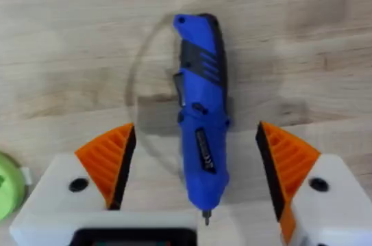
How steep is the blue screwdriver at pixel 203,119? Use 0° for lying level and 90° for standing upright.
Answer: 4°
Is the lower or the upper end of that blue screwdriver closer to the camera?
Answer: the upper end
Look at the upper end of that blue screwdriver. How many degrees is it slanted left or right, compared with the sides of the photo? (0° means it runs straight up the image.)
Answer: 1° left
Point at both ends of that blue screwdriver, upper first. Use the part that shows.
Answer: 201,13 and 205,225
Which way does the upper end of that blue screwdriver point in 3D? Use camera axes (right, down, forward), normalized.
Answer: [-0.03, -0.99, -0.14]
